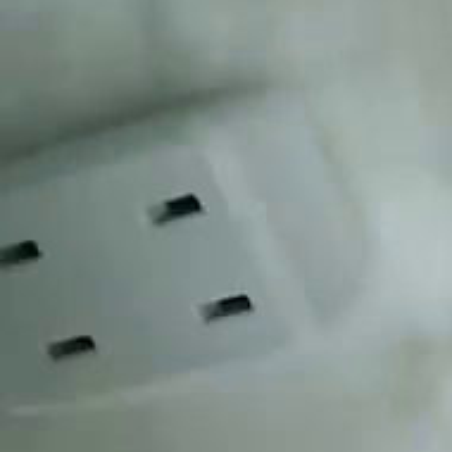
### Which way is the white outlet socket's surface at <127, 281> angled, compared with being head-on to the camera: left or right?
left

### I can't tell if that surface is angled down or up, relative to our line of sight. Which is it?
down

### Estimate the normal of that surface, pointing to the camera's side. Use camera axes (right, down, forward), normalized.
(-0.43, 0.30, -0.85)

